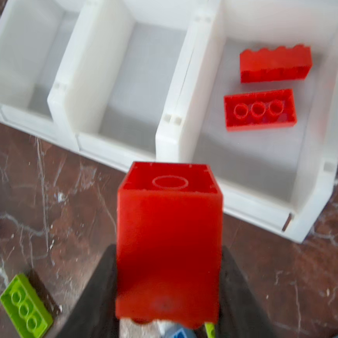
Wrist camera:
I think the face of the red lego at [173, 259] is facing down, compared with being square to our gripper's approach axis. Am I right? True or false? false
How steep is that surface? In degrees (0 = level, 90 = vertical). 21°
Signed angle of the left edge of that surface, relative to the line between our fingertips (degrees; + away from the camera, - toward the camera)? 4
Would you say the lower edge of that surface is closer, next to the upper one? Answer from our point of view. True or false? false
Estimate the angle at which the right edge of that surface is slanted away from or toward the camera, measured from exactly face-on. toward by 2°
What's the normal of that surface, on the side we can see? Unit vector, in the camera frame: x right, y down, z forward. [-0.04, 0.25, -0.97]
